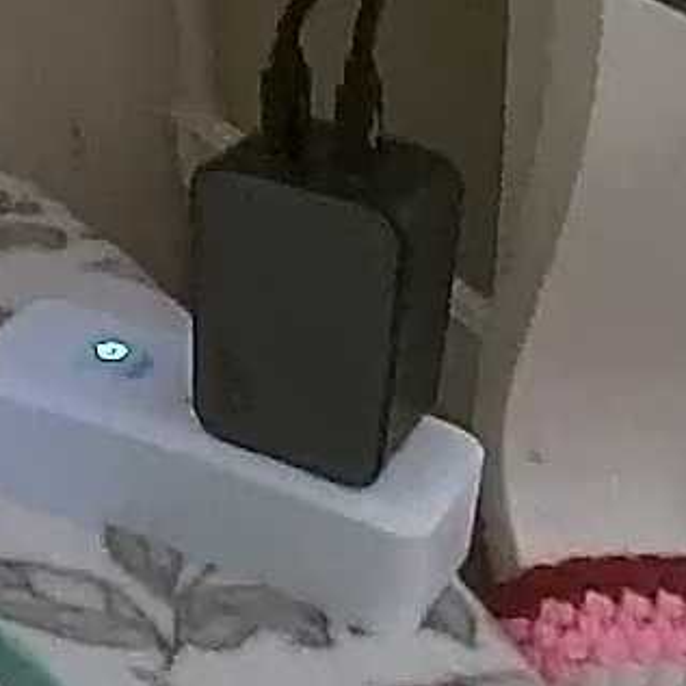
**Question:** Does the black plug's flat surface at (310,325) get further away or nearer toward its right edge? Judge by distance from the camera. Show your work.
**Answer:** Normal (right, down, forward): x=-0.35, y=0.45, z=-0.83
Result: nearer

